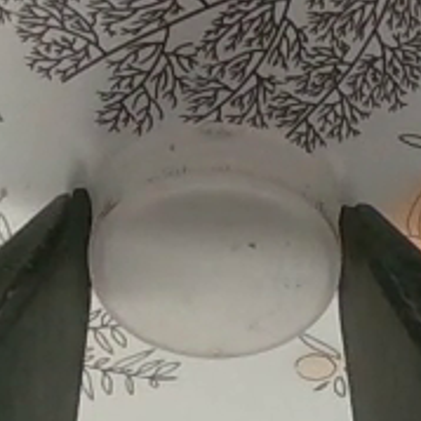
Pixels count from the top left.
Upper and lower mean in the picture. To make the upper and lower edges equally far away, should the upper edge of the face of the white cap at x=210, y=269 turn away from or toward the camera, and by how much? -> turn it 42° away from the camera
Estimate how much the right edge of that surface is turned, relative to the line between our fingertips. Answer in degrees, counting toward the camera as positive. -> -1
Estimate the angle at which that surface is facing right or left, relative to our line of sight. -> 0°
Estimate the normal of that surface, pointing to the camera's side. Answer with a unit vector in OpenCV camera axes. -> (0.00, 0.62, -0.78)
